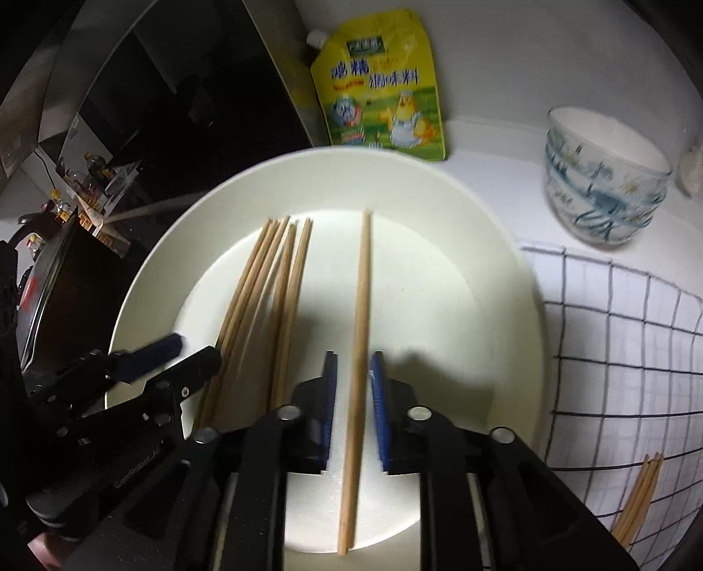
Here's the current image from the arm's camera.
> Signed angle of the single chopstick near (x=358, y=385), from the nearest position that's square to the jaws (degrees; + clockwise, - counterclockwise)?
5
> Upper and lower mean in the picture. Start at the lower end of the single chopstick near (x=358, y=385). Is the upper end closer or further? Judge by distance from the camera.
further
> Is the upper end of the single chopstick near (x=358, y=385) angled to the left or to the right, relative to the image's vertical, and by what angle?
to the right by 4°
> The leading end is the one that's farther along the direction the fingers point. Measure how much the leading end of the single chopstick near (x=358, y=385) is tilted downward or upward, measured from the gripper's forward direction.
upward by 50°
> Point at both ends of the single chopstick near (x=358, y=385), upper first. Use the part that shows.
(x=368, y=210) and (x=345, y=556)
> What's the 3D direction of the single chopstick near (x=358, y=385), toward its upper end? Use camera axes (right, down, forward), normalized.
x=0.07, y=-0.88, z=0.47
